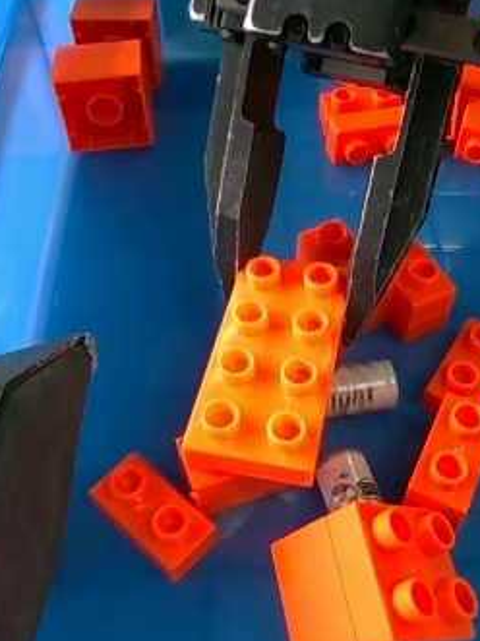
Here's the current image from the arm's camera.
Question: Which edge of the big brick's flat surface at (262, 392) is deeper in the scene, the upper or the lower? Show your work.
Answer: Normal (right, down, forward): (-0.01, -0.53, -0.85)
Result: Upper.

